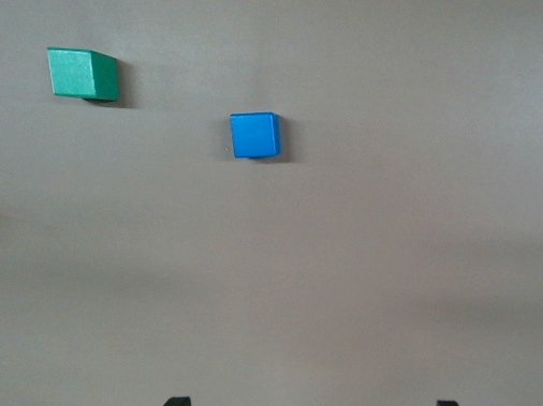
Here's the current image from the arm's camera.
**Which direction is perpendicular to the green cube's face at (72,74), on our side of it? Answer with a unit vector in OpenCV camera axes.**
[-0.17, 0.16, -0.97]

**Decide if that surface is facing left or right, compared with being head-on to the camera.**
left

